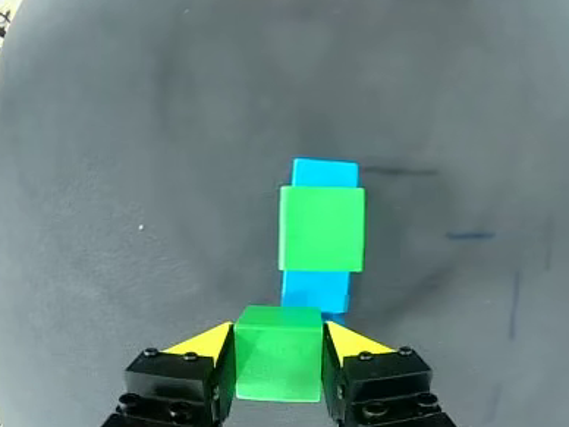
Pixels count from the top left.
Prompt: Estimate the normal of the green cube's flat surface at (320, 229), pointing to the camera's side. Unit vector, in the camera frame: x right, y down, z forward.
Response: [-0.04, -0.04, -1.00]

